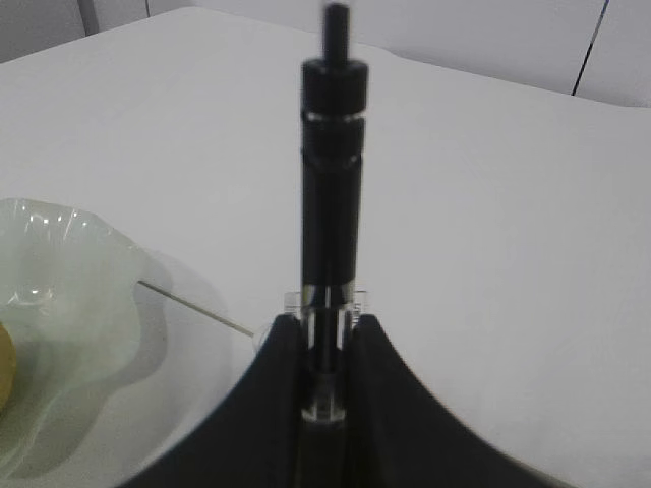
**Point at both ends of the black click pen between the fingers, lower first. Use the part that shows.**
(322, 420) and (337, 0)

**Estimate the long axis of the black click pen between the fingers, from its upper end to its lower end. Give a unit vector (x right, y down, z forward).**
(-0.03, 0.87, 0.48)

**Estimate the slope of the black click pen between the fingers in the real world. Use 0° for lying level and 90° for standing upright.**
79°

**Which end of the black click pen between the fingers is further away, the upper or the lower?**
the lower end

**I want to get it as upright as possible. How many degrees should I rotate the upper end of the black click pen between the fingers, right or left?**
turn it 1° right

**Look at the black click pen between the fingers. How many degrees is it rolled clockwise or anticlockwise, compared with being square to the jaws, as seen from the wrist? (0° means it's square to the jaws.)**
1° clockwise

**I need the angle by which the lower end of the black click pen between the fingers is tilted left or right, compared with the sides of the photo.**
2° left

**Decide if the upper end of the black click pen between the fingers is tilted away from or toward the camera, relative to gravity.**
away from the camera

